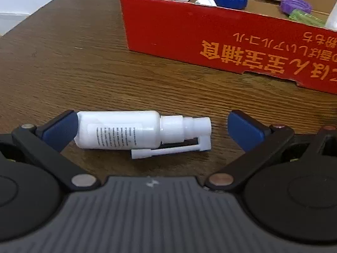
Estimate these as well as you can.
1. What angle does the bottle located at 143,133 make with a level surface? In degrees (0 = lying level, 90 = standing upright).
11°
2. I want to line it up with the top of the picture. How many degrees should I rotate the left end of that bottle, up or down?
turn it down by 4°
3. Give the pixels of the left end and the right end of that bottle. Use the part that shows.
75,126 and 211,136
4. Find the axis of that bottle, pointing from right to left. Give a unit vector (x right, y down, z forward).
[-0.98, -0.06, -0.17]
